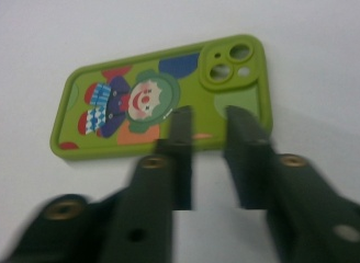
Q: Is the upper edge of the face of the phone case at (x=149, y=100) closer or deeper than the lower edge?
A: deeper
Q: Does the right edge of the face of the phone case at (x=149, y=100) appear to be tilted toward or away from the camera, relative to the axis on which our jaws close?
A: toward
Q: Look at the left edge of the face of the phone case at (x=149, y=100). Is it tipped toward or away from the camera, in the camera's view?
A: away
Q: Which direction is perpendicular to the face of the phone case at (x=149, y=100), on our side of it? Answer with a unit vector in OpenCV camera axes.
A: (-0.32, -0.38, -0.87)
